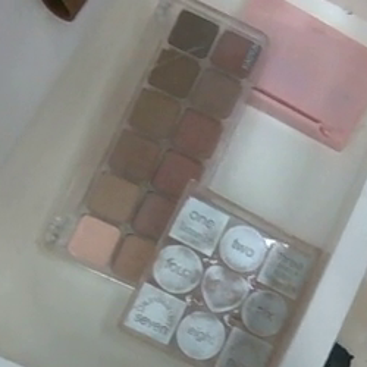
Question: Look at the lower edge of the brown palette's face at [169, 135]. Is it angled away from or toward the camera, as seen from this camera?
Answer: toward

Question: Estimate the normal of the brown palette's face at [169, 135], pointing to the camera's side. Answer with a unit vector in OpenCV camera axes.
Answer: [-0.06, -0.30, -0.95]

